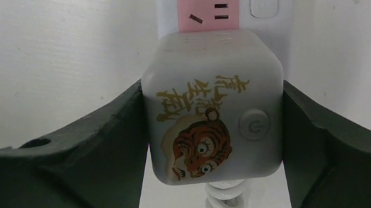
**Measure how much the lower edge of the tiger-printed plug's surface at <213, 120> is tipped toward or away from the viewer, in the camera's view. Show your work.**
Normal (right, down, forward): (0.00, 0.31, -0.95)
Result: Away by 21°

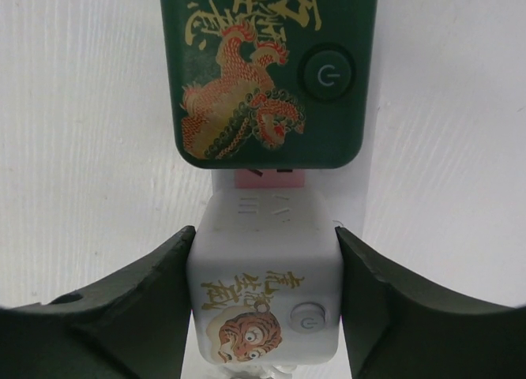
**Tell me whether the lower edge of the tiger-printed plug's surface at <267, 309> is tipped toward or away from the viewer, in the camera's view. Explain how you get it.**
Normal (right, down, forward): (-0.01, 0.35, -0.94)
Result: Away

